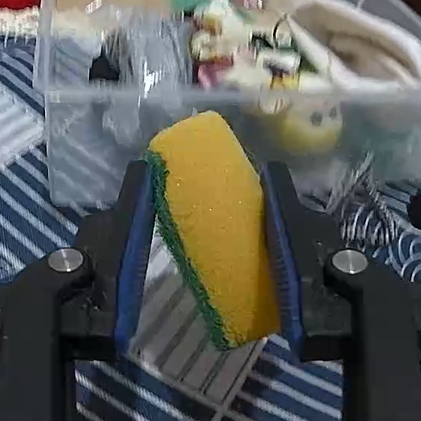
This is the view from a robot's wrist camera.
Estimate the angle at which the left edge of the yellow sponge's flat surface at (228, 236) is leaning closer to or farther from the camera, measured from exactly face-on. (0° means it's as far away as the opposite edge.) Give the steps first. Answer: Normal (right, down, forward): [0.04, -0.31, -0.95]
Result: closer by 4°
